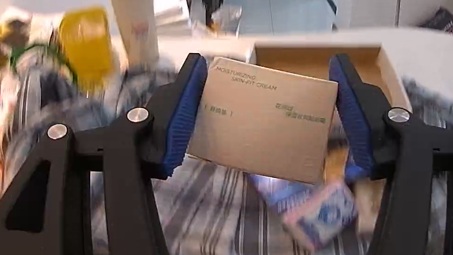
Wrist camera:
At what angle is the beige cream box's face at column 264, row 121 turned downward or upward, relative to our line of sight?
1 degree up

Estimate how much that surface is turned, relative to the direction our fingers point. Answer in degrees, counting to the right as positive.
-2

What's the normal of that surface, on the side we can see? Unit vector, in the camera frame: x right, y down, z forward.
x=-0.14, y=0.00, z=-0.99

